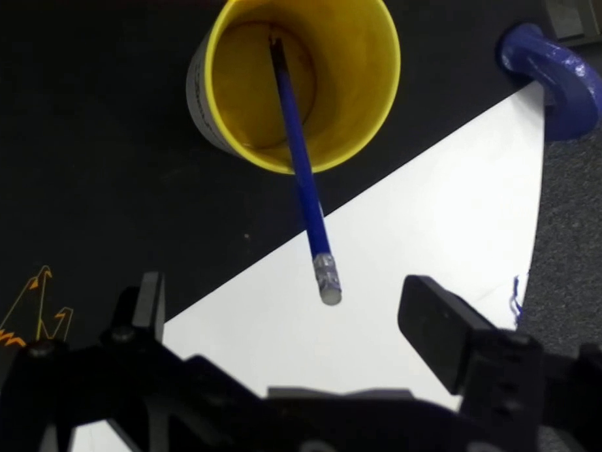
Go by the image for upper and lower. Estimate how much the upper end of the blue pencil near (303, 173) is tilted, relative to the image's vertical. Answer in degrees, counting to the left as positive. 13
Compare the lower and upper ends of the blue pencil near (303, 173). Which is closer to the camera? the lower end
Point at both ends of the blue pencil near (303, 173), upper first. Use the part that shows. (273, 36) and (333, 305)
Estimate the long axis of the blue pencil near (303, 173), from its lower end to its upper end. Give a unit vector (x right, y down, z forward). x=-0.15, y=-0.79, z=0.60
